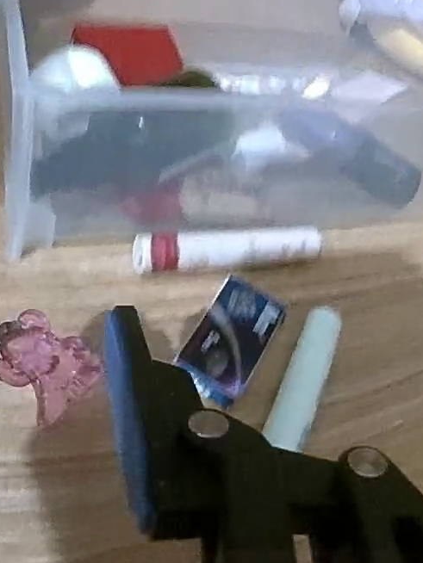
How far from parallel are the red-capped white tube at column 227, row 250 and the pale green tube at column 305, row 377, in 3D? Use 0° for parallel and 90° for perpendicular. 50 degrees
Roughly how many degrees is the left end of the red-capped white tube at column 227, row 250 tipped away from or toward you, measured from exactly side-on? toward by 27 degrees
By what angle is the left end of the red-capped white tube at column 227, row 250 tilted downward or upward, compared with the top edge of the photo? down by 5 degrees
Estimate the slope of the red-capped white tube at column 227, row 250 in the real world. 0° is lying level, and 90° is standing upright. 0 degrees
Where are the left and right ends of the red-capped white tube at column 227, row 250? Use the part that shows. column 131, row 256 and column 323, row 241
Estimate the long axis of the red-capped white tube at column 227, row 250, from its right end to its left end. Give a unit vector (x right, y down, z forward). (-0.91, 0.08, -0.41)
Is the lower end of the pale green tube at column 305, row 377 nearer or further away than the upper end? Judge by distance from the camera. nearer
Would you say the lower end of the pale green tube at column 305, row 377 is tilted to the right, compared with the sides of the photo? no
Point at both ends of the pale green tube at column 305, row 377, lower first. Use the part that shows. column 278, row 448 and column 327, row 306
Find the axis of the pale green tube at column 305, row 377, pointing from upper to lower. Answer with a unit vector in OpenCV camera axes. (-0.35, 0.67, -0.65)
